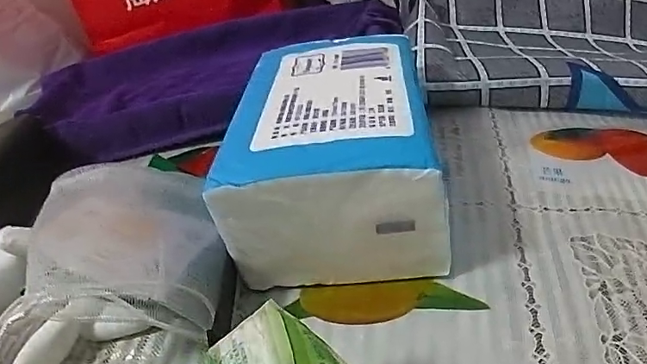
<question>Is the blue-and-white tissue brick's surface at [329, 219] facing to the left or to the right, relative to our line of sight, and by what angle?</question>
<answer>To the left by 4°.</answer>
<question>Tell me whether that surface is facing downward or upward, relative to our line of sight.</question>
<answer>Downward.</answer>
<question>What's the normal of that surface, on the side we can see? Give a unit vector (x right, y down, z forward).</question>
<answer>(-0.06, 0.53, -0.84)</answer>
